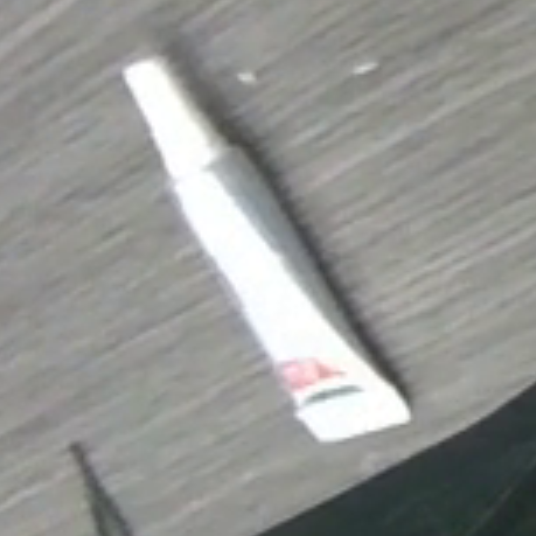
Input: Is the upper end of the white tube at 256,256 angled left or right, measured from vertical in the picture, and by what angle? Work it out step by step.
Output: Ends: upper 136,60; lower 372,442
Result: left by 32°
